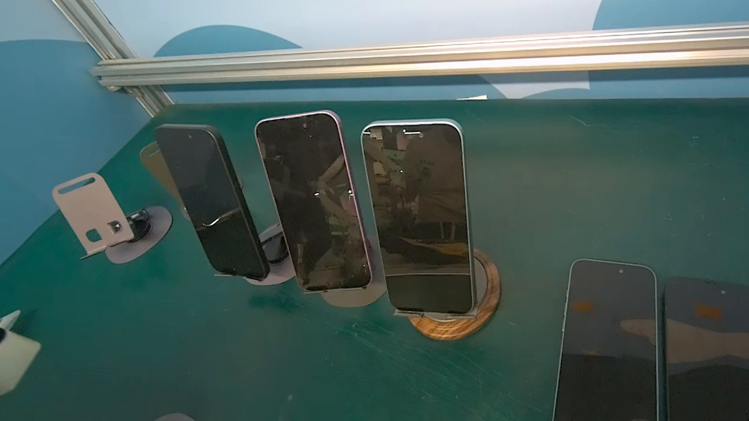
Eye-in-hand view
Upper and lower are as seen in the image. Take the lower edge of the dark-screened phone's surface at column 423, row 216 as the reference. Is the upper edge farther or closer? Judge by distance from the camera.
closer
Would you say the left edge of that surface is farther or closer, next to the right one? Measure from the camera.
farther
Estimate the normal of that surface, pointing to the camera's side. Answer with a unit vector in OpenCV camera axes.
[-0.34, 0.42, -0.84]
